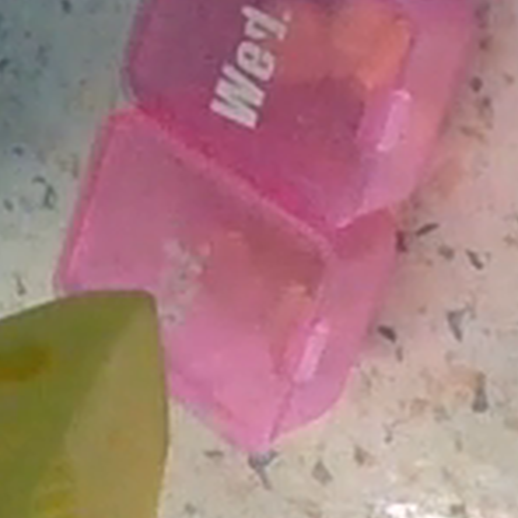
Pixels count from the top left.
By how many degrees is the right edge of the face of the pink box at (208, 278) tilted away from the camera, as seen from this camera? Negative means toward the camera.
-42
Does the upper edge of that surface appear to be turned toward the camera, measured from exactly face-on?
Yes.
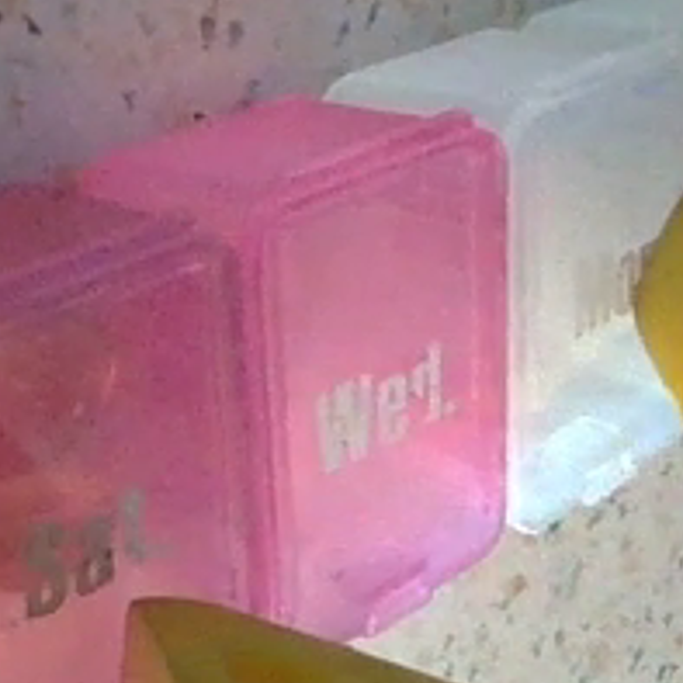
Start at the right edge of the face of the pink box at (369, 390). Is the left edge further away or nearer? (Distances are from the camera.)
Nearer.
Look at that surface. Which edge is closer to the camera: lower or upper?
Upper.
